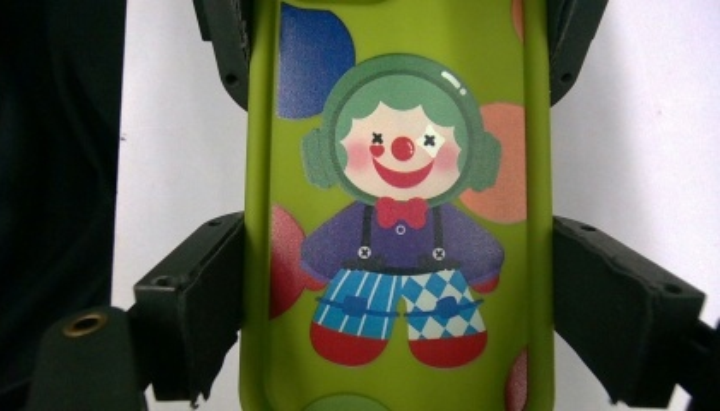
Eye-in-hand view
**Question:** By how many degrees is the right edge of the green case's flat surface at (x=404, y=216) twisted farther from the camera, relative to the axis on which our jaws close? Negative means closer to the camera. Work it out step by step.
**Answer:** Normal (right, down, forward): x=0.01, y=-0.07, z=-1.00
Line between the fingertips: x=1.00, y=0.01, z=0.01
Result: 0

